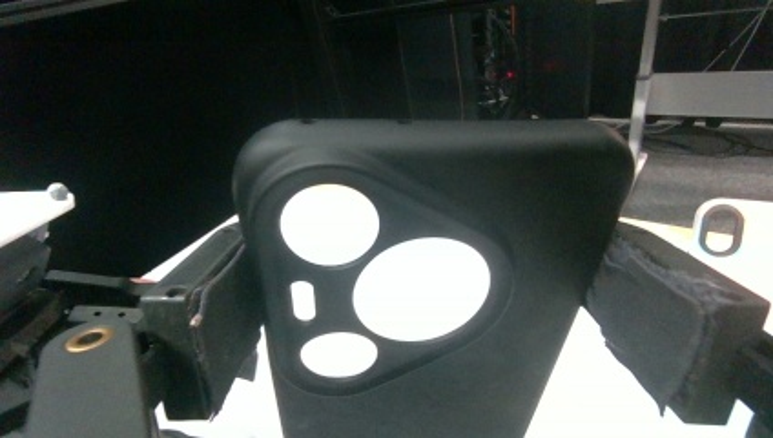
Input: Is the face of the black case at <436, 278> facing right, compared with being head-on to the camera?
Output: Yes
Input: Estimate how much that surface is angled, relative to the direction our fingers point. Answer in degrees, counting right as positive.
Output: 6
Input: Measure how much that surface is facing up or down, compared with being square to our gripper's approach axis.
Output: Down by 8°
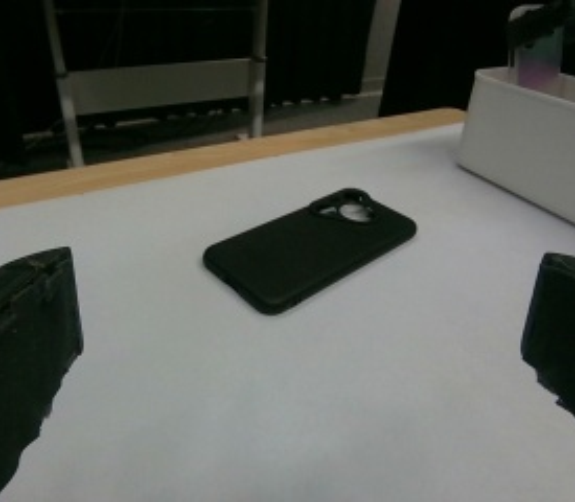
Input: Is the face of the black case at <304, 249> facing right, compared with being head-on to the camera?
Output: Yes
